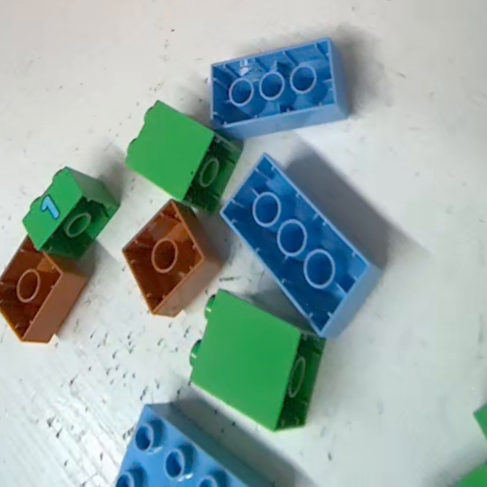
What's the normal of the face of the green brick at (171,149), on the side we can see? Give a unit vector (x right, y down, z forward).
x=-0.42, y=-0.14, z=-0.90
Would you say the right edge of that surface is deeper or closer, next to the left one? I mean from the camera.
Closer.
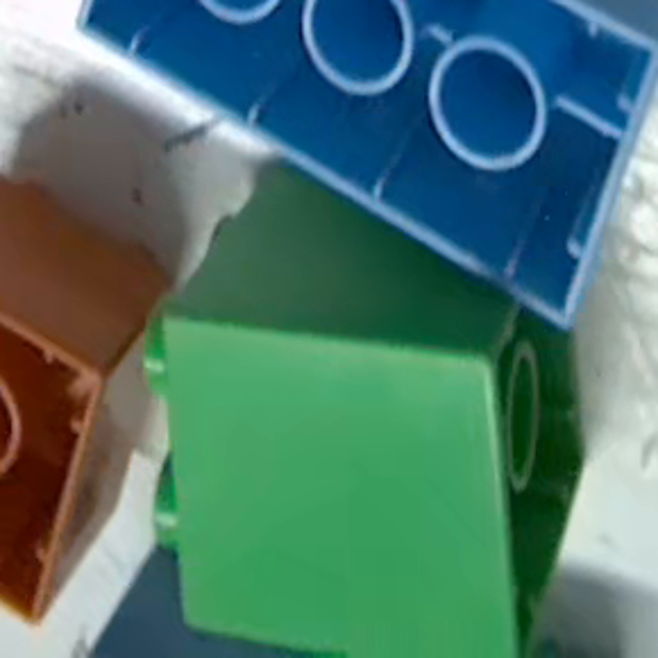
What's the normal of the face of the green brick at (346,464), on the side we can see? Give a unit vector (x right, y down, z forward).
x=-0.36, y=0.51, z=-0.79
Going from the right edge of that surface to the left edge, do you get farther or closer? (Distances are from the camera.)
Farther.
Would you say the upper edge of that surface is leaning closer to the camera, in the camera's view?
Yes.
